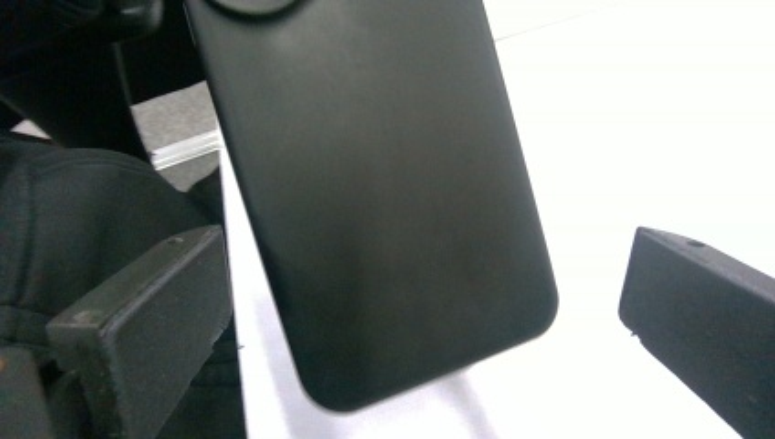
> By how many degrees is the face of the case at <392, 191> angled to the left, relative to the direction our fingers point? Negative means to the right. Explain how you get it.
Normal (right, down, forward): [0.16, 0.00, -0.99]
Fingers: [-0.01, -0.31, 0.95]
Result: -9
